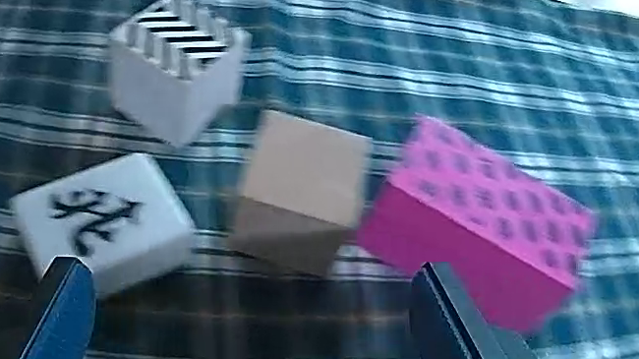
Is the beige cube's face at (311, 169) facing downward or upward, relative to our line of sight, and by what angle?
36° upward

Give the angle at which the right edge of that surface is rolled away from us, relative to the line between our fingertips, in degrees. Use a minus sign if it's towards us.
6

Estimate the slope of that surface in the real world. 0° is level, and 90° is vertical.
3°

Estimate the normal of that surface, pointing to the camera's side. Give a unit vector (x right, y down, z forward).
(0.21, -0.57, -0.80)

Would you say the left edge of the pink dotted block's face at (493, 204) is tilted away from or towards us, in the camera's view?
towards us

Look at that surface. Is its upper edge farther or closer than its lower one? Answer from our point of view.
farther

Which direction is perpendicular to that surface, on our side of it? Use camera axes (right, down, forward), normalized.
(0.25, -0.58, -0.77)

